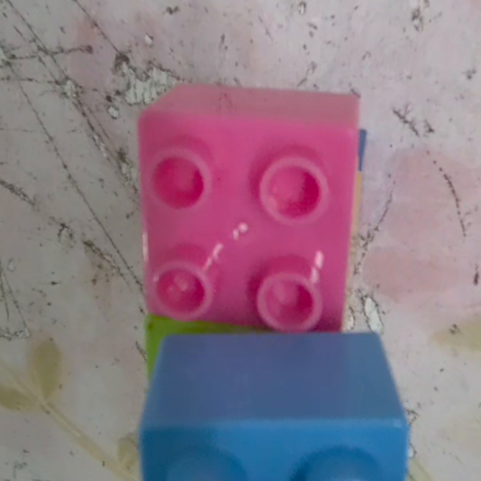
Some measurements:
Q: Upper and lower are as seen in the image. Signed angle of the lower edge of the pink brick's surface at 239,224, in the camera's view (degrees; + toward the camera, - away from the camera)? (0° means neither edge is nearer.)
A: -16
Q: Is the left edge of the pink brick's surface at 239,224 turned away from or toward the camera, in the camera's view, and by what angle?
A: 5° away
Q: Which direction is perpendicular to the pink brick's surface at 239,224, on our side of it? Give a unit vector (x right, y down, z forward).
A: x=-0.08, y=0.30, z=-0.95
